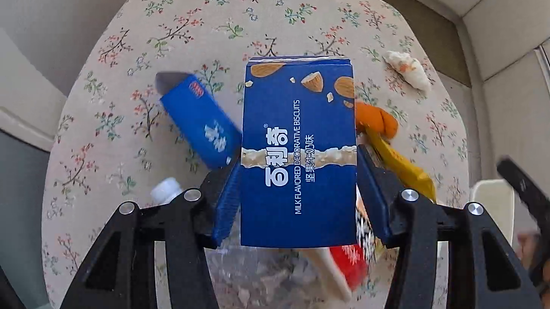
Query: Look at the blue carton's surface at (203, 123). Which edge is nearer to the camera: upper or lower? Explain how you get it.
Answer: Normal (right, down, forward): x=0.17, y=-0.11, z=-0.98
Result: The lower edge
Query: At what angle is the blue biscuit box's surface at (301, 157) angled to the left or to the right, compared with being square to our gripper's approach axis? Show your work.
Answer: Normal (right, down, forward): x=-0.10, y=-0.04, z=-0.99
Fingers: x=0.10, y=-0.51, z=0.86
Result: 0°
